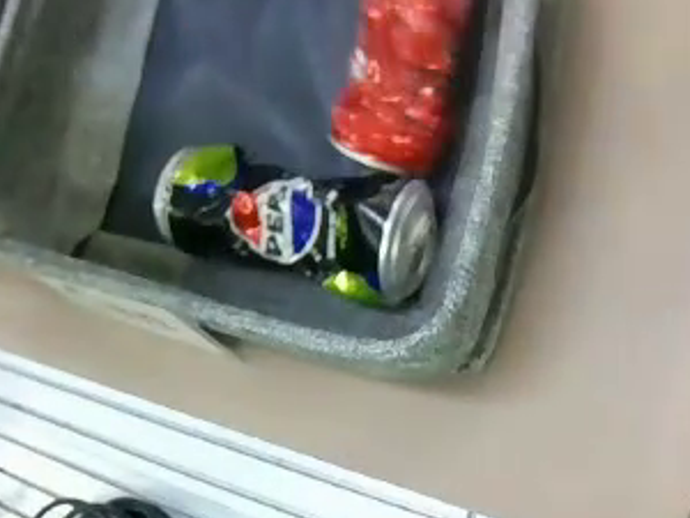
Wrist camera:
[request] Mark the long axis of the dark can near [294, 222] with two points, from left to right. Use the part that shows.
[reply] [155, 191] and [433, 256]
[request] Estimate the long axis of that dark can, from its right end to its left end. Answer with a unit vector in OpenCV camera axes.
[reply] (-0.89, -0.23, 0.41)
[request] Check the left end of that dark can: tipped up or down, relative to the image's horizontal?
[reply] Up
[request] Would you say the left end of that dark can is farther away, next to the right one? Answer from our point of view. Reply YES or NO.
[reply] YES
